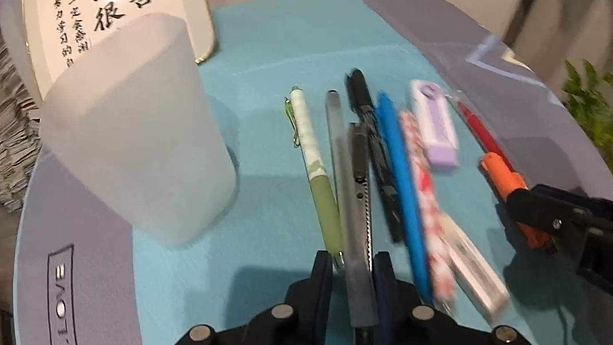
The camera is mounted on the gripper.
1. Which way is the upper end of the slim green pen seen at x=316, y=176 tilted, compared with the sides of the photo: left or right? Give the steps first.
Ends: upper x=292, y=87; lower x=343, y=264
Result: Left.
